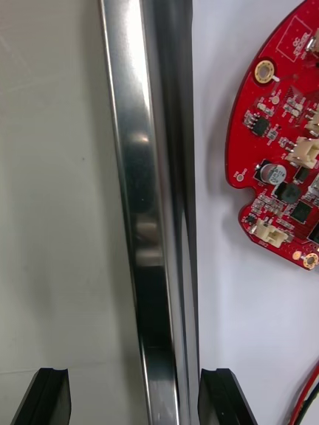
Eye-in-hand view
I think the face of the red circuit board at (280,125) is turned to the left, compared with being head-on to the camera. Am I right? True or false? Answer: False.
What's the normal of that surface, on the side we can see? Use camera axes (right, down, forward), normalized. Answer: (0.22, 0.25, -0.94)
